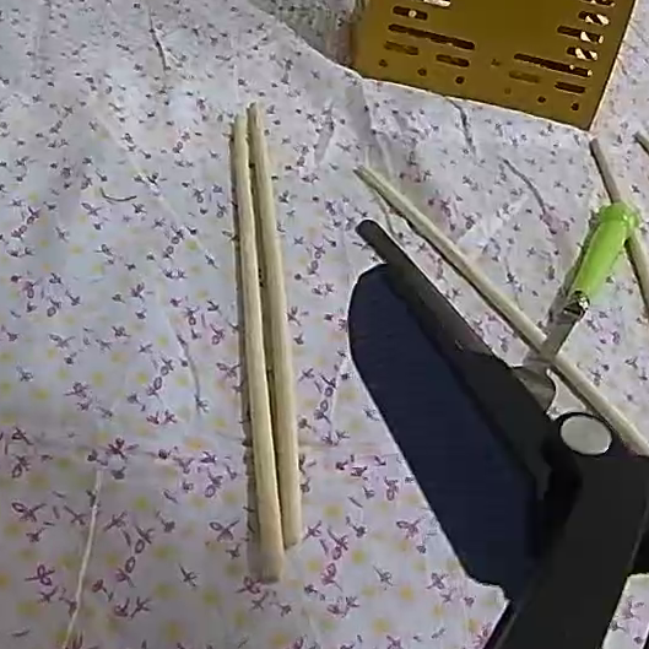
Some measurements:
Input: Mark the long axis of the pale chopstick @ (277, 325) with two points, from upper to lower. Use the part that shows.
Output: (250, 103) and (290, 546)
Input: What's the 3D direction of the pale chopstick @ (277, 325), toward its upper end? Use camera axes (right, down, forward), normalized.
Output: x=-0.13, y=-0.76, z=0.64
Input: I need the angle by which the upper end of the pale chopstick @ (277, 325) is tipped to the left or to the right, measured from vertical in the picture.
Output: 5 degrees to the left
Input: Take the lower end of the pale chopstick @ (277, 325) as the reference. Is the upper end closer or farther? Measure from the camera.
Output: Farther
